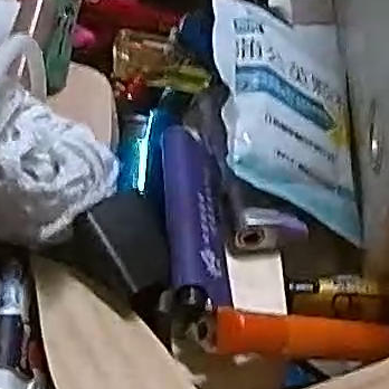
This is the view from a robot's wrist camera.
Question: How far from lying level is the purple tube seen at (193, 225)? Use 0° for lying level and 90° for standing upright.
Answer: 3 degrees

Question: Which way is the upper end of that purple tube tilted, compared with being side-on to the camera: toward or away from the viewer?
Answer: away from the viewer

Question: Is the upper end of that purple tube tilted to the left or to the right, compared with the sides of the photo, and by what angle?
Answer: to the left by 6 degrees

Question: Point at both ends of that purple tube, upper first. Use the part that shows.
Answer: (184, 124) and (204, 325)

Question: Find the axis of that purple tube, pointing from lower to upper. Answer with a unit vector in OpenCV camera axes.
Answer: (-0.08, -0.72, 0.69)

